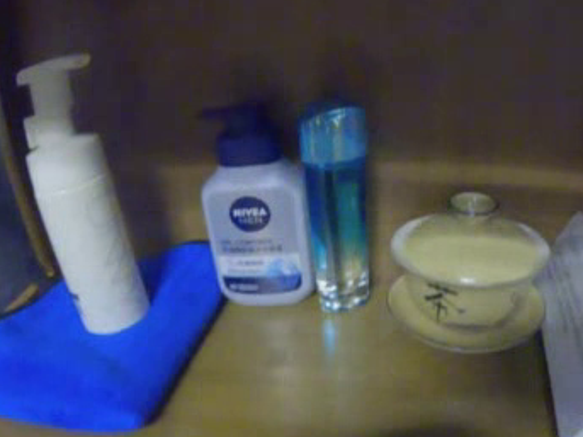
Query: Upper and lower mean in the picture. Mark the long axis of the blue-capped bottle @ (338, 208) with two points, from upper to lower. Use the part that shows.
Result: (332, 106) and (347, 311)
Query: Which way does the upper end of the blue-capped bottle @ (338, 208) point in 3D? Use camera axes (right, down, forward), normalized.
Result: [-0.12, -0.85, -0.52]
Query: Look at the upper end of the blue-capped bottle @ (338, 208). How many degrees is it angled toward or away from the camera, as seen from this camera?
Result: 32° toward the camera
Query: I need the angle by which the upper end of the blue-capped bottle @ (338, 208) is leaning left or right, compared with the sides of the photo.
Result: 4° left
